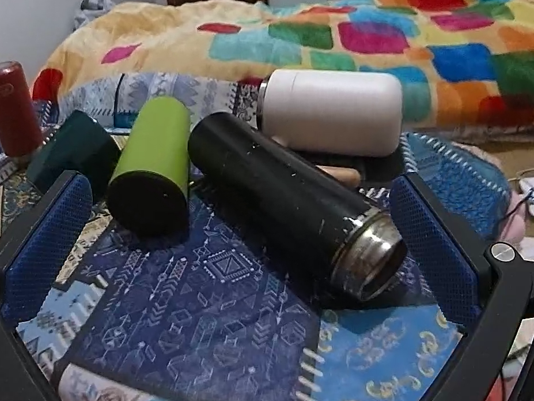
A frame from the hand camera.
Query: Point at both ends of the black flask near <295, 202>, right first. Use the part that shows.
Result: <396, 273> and <196, 125>
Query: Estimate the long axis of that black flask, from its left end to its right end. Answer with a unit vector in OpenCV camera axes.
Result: x=0.60, y=0.50, z=-0.62
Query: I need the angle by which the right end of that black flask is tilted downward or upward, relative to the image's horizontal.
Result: 37 degrees down
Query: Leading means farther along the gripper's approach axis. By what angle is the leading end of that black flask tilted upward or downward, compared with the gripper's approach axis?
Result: 3 degrees up
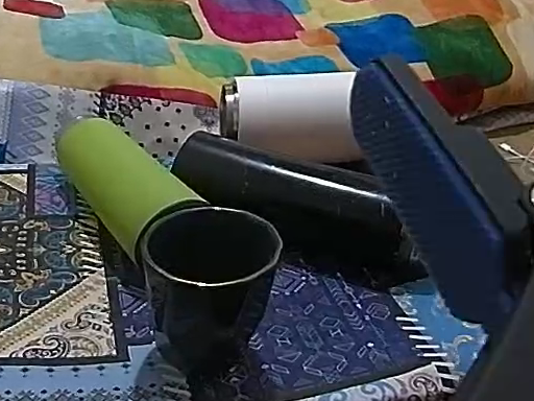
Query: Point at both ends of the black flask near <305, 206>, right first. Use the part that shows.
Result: <429, 261> and <182, 144>
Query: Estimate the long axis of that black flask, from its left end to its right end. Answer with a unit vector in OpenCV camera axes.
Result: x=0.85, y=0.46, z=-0.25
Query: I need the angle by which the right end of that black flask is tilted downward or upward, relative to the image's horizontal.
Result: 25 degrees down
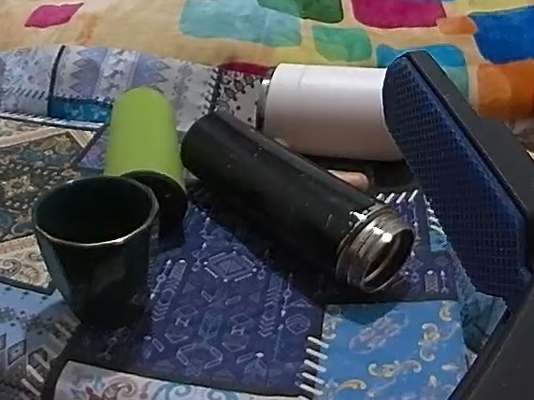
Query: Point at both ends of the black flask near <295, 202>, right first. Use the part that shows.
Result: <401, 274> and <192, 125>
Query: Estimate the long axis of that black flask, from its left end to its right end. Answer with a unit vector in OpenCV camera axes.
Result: x=0.63, y=0.51, z=-0.59
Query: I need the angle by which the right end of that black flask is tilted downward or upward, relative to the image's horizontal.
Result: 35 degrees down
